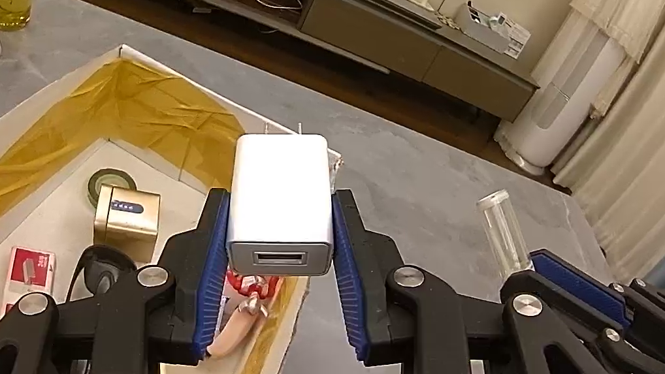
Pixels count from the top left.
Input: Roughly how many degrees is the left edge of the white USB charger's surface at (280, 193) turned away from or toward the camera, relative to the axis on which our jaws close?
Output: 0°
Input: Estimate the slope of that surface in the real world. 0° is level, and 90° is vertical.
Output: 24°
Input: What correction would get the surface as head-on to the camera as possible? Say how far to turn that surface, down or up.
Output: turn it down by 32°
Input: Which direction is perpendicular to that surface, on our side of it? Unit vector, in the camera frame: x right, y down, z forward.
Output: [0.11, -0.54, -0.83]
